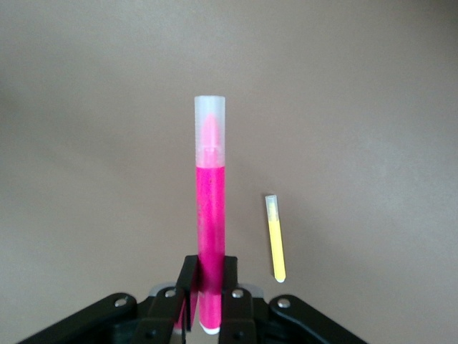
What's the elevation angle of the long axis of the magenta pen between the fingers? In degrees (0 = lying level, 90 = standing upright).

2 degrees.

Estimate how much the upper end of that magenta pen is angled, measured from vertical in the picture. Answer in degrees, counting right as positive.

0

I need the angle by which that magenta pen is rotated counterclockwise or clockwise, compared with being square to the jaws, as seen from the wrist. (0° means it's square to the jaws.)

Clockwise by 1 degree.

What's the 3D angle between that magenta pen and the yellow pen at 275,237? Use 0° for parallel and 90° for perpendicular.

10 degrees.

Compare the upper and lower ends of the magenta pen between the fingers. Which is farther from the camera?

Lower.

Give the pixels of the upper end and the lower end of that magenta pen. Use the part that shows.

210,96 and 211,333

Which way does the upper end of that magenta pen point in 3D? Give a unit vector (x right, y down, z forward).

(0.01, -0.99, -0.17)

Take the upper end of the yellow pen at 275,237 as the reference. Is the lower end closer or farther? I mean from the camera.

Farther.

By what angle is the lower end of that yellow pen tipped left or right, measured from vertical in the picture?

Right by 7 degrees.

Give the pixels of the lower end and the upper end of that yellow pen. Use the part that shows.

281,282 and 270,195

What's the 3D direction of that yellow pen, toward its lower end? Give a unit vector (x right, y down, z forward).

(0.15, 0.97, 0.21)

